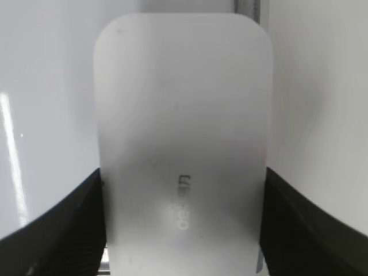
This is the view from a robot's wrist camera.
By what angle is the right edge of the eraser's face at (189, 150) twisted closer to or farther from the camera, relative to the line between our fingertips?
1 degree closer
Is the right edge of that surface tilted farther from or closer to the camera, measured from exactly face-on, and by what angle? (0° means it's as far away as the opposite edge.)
1 degree farther
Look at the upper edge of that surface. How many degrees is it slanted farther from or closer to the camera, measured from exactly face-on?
15 degrees closer
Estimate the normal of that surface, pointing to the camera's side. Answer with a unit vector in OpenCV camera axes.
[0.01, 0.21, -0.98]
